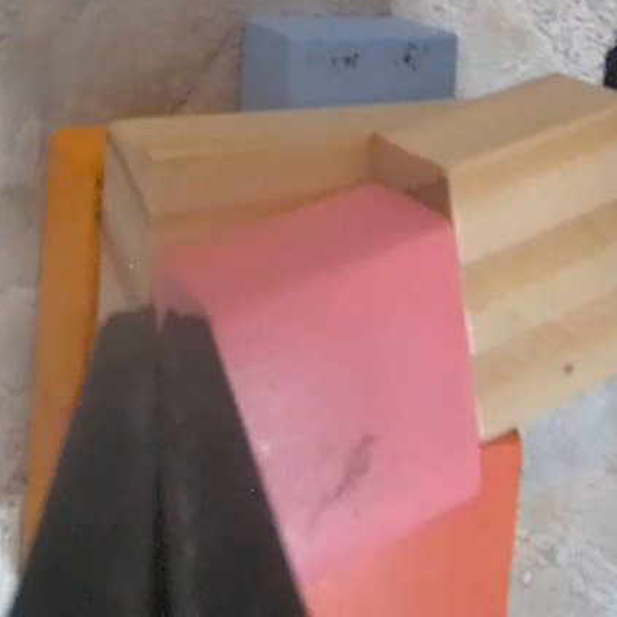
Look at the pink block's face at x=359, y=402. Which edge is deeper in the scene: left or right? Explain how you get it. Normal (right, down, forward): x=0.53, y=0.36, z=-0.77
Result: the right edge
